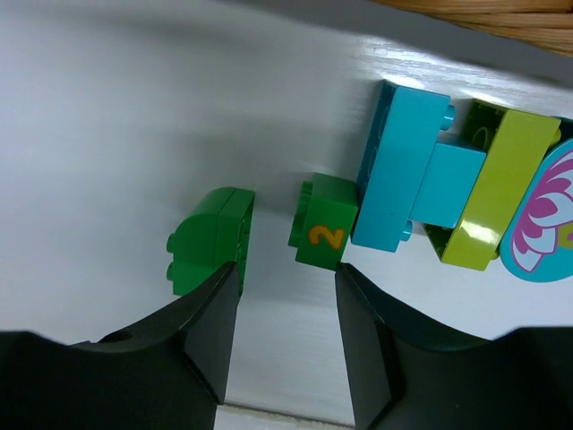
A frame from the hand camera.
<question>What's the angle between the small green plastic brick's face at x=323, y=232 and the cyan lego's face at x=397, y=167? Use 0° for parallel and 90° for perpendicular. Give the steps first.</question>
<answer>Normal (right, down, forward): [-0.13, 0.44, -0.89]
Other normal: [-0.16, 0.40, -0.90]
Result: 2°</answer>
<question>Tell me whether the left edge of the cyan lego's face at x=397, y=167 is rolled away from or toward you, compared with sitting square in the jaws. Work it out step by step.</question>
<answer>Normal (right, down, forward): [-0.16, 0.40, -0.90]
Line between the fingertips: [1.00, -0.01, -0.01]
Result: Away</answer>
